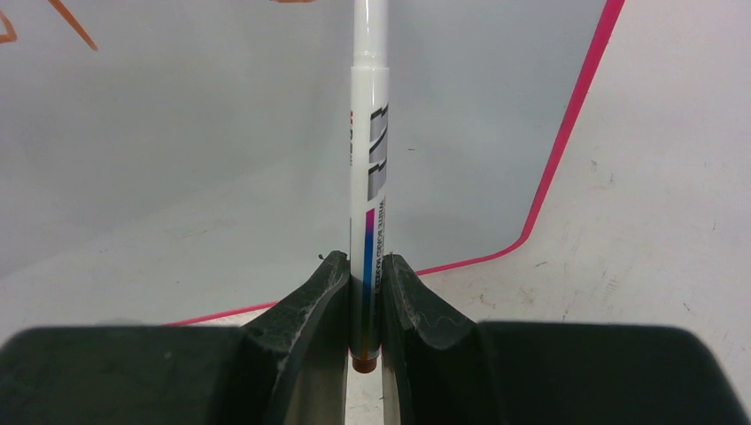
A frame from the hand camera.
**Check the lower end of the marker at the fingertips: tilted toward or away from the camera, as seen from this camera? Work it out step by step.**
Ends: lower x=363, y=372; upper x=374, y=0
Axis, upper to lower (right, down, forward): x=-0.03, y=0.97, z=0.23
Result: Away

